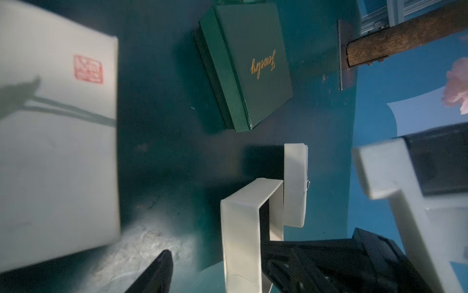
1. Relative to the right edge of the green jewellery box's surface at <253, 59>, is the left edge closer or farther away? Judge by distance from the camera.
closer
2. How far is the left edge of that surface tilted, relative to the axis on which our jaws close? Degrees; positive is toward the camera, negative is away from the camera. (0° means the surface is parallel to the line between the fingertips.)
42
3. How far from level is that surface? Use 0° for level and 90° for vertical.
1°
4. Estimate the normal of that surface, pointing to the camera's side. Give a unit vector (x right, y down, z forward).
[0.68, 0.04, -0.73]
